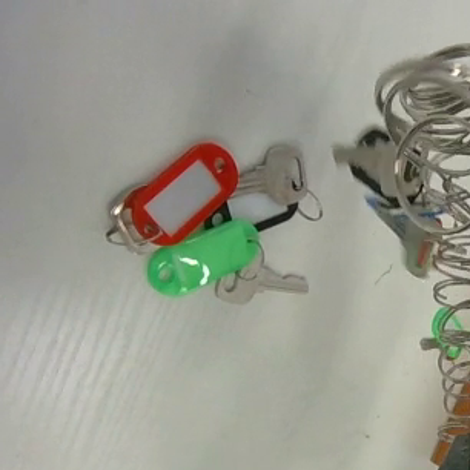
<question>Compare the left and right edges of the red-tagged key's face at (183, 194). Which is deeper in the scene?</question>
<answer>the right edge</answer>
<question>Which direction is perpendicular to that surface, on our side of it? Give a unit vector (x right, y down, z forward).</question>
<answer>x=0.54, y=0.07, z=-0.84</answer>
